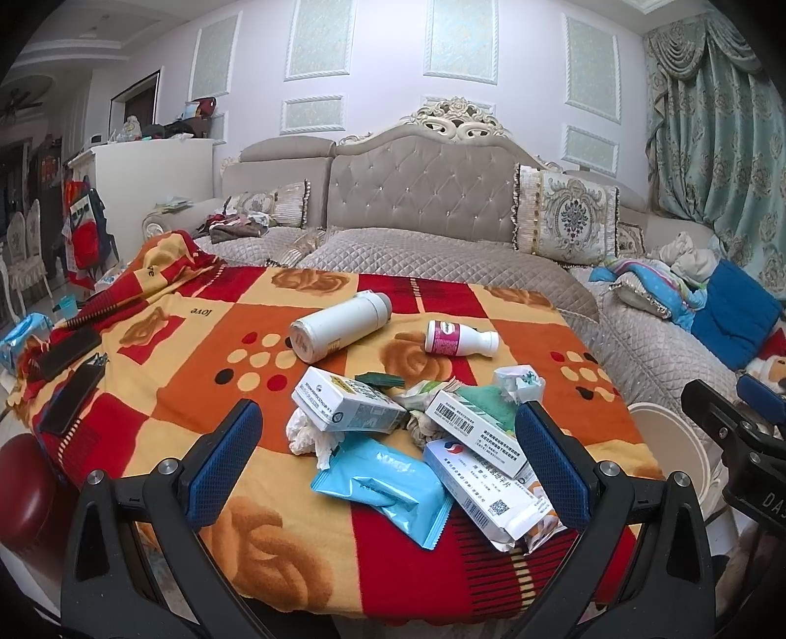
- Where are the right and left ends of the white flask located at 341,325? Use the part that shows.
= 391,303 and 292,348
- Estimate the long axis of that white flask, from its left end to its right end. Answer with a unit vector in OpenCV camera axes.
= [0.64, -0.33, 0.70]
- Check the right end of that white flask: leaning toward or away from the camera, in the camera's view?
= away from the camera
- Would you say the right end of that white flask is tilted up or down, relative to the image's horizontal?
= up
